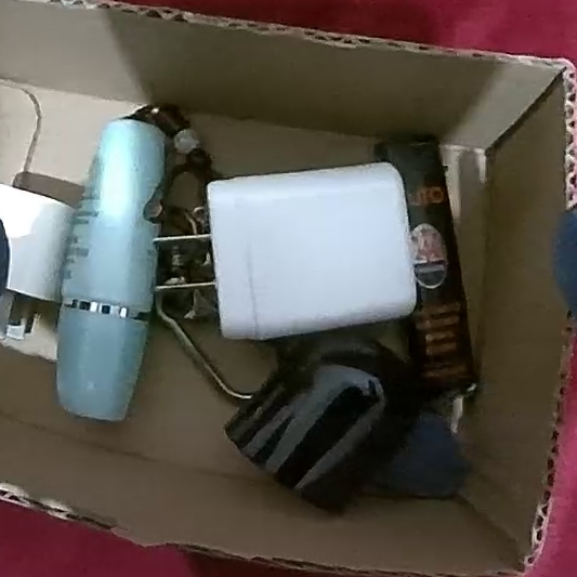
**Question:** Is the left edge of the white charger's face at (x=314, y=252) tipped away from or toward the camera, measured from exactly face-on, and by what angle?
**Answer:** toward the camera by 6°

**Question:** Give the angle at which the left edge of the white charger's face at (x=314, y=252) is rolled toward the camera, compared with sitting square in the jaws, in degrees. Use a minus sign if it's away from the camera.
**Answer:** 3

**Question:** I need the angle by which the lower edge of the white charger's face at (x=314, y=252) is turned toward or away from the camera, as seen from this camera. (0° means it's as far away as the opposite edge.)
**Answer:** away from the camera by 1°

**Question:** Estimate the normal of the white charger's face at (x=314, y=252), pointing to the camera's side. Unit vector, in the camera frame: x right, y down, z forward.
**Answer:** (0.06, 0.07, -1.00)

